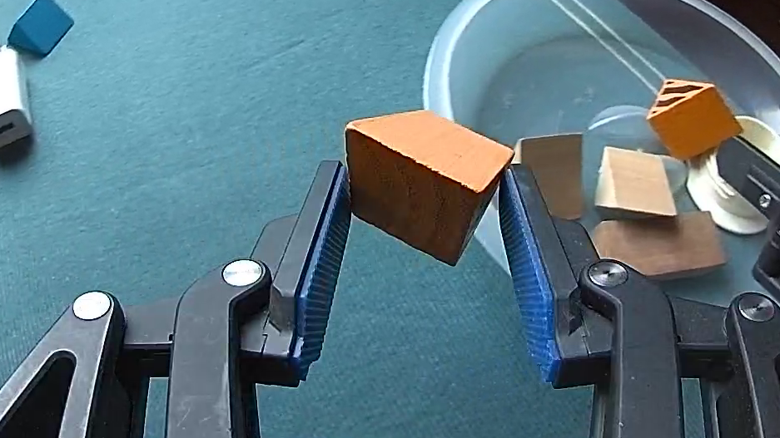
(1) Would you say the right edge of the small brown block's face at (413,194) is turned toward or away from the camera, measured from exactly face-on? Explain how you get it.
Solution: Normal (right, down, forward): [-0.47, 0.71, -0.53]
Result: Toward the camera.
